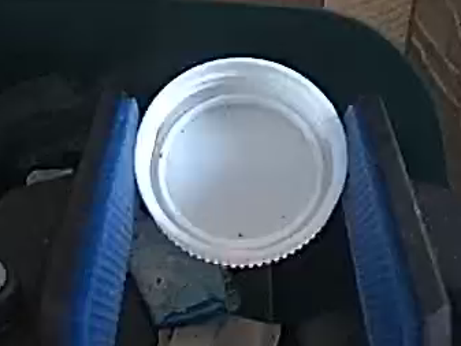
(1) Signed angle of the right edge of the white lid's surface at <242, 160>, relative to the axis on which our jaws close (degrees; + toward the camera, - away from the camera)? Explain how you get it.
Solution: Normal (right, down, forward): (0.00, -0.21, -0.98)
Line between the fingertips: (1.00, 0.00, 0.01)
Result: 0
